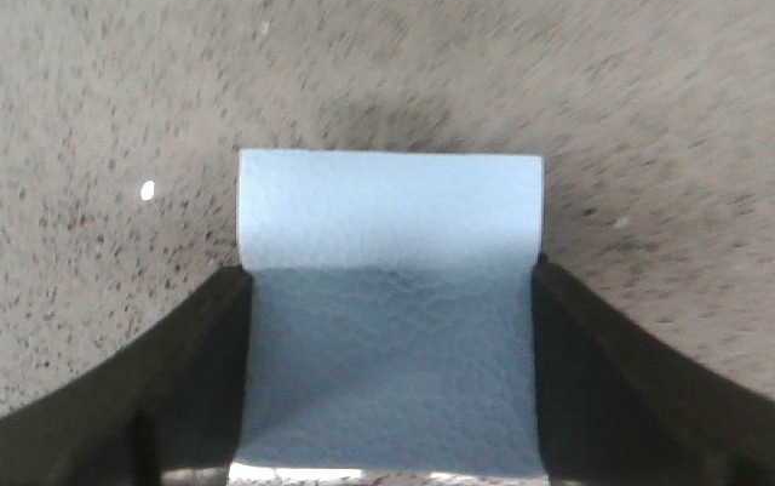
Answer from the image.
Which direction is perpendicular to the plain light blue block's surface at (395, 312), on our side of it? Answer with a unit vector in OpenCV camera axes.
[-0.02, 0.01, -1.00]
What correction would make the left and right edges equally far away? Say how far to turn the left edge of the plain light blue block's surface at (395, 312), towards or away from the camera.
Turn it towards the camera by 1 deg.
